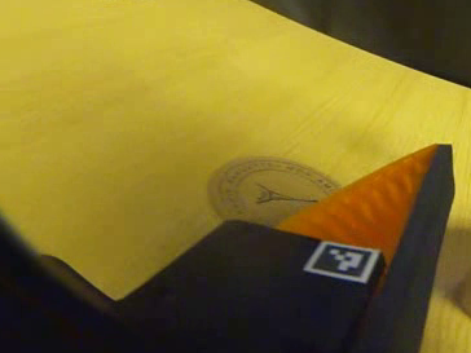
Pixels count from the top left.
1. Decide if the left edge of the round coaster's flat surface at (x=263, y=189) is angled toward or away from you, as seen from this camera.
Toward.
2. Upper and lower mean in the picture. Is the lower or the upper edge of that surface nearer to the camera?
Lower.
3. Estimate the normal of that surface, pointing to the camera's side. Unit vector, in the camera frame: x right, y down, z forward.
[0.11, -0.67, -0.74]
